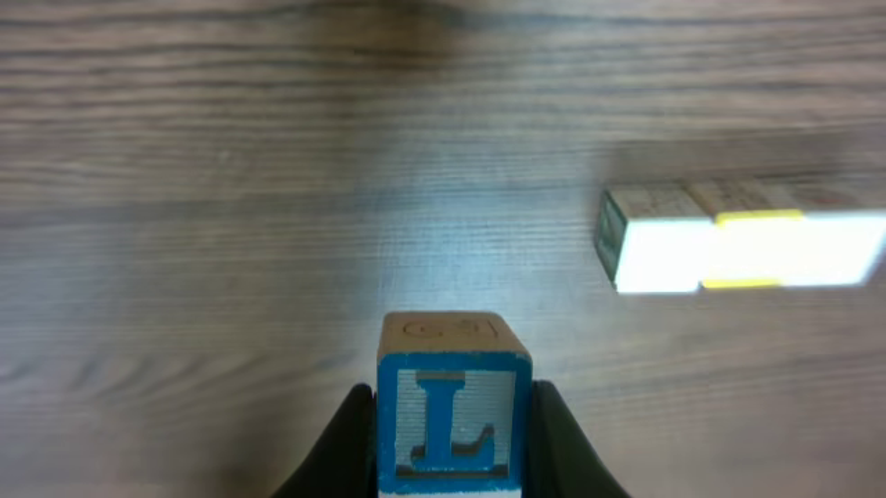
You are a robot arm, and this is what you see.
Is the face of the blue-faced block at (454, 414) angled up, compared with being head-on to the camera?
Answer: no
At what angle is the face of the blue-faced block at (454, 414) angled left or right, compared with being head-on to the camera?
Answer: right by 7°
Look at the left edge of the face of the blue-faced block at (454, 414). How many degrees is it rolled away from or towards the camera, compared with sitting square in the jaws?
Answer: towards by 5°
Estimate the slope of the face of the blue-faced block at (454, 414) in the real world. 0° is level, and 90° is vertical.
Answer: 24°
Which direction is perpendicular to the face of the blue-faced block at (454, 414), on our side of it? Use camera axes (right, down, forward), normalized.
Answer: x=0.09, y=0.17, z=-0.98
